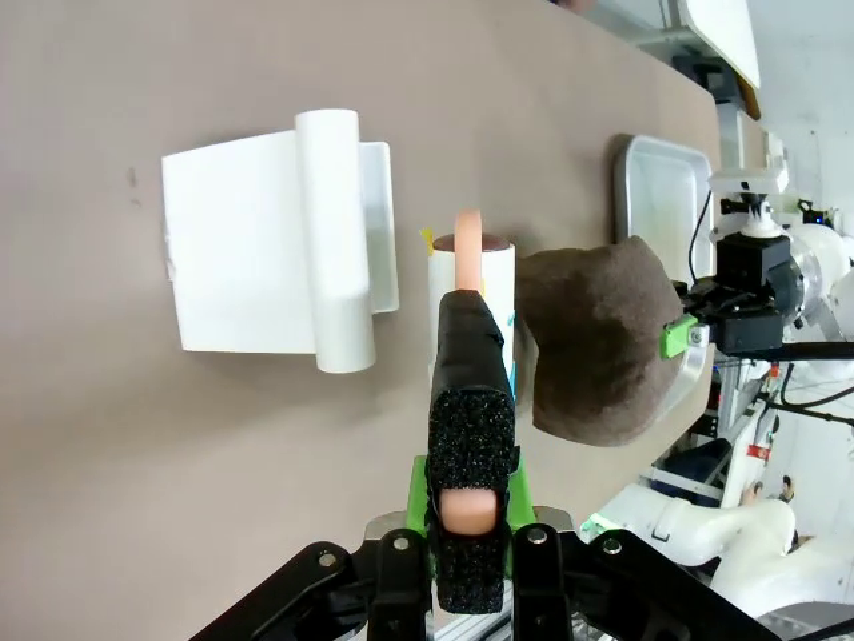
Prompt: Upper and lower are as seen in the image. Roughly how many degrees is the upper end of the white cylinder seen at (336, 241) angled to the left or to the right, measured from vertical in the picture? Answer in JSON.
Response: {"direction": "left", "degrees": 3}

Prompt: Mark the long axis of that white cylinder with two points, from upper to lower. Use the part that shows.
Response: (330, 109) and (346, 372)

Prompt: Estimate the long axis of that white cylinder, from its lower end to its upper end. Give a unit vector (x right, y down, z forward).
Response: [-0.03, -0.97, -0.24]

